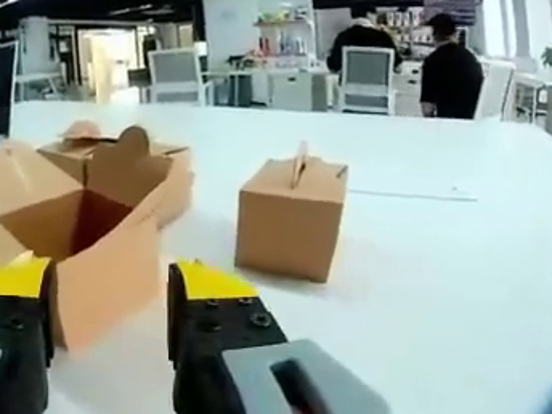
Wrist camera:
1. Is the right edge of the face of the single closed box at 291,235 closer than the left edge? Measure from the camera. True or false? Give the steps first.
Normal (right, down, forward): (-0.25, 0.42, -0.87)
Result: true
